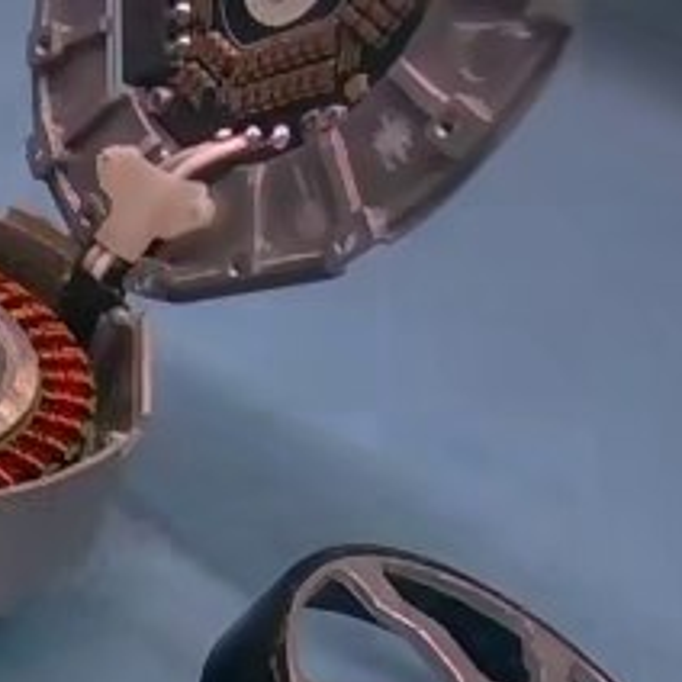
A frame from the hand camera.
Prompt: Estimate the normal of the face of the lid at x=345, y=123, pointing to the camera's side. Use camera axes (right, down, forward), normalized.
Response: x=-0.30, y=0.16, z=-0.94

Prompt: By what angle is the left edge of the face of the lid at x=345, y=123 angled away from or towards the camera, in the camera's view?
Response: away by 18°

